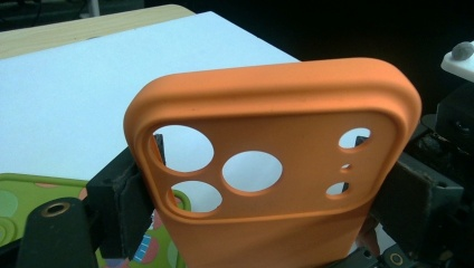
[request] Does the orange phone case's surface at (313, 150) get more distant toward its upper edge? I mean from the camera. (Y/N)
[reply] N
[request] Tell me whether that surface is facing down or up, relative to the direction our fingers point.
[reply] Down
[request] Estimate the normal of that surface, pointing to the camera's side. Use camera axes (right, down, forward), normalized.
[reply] [0.00, 0.62, -0.79]
